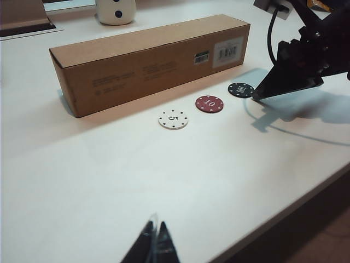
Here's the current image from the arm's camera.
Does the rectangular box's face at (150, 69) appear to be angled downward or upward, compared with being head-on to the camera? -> Downward.
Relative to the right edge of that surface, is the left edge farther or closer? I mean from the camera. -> Closer.
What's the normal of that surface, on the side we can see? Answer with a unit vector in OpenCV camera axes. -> (0.56, 0.51, -0.65)
